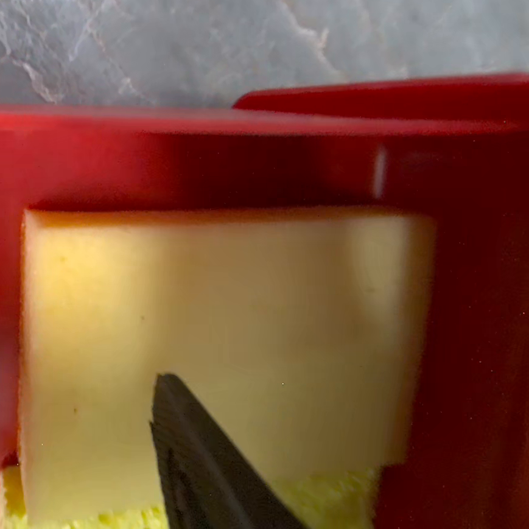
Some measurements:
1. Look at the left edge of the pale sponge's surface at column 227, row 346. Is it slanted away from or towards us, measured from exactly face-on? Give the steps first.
Normal (right, down, forward): (0.59, 0.29, -0.75)
Result: Towards
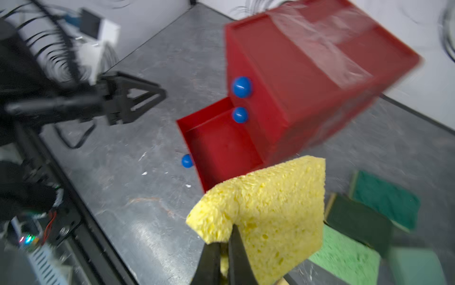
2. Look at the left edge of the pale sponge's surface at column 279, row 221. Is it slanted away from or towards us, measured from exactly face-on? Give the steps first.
Normal (right, down, forward): (0.46, 0.04, -0.88)
Result: Towards
